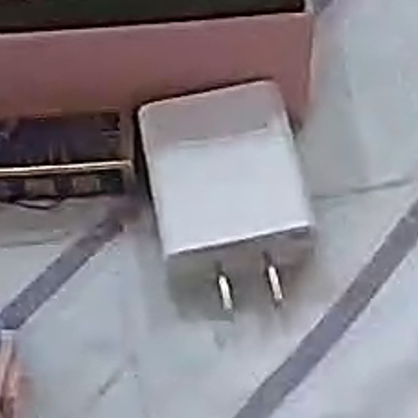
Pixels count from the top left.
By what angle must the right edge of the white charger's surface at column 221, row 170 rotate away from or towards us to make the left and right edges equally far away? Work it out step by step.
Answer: Normal (right, down, forward): x=-0.04, y=-0.53, z=-0.85
Result: Turn it away from us by 2 degrees
